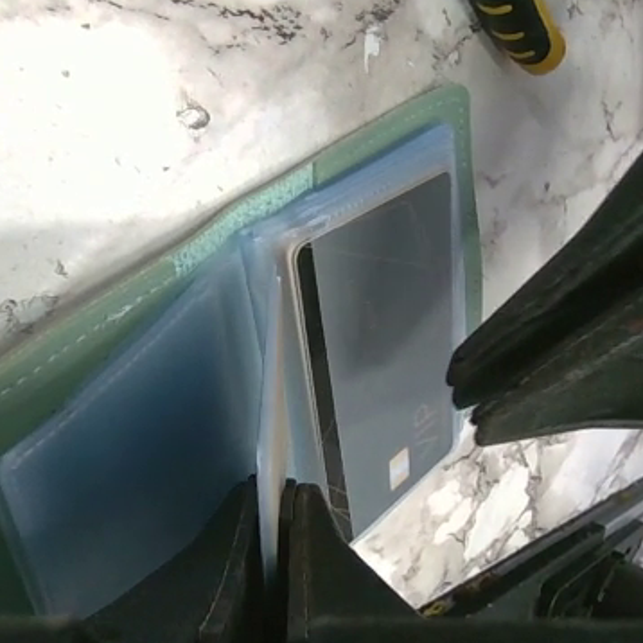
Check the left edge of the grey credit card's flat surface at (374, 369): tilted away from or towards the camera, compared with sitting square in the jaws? towards the camera
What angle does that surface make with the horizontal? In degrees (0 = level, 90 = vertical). 1°
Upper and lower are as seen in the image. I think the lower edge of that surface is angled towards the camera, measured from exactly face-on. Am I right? no
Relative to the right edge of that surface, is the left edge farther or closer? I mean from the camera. closer
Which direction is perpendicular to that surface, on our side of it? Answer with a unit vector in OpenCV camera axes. x=0.75, y=0.22, z=-0.62
